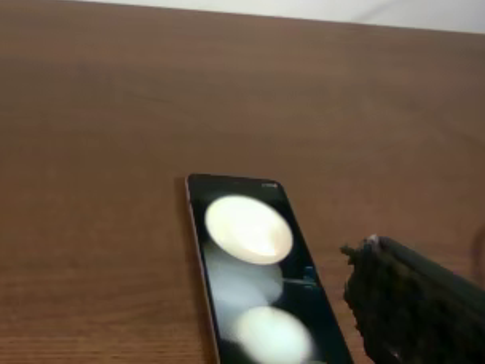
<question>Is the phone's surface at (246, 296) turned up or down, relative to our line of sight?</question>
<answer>Up.</answer>
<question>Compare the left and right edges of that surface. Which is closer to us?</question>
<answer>The left edge.</answer>
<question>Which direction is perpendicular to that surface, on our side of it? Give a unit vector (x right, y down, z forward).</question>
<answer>(0.29, -0.74, -0.61)</answer>
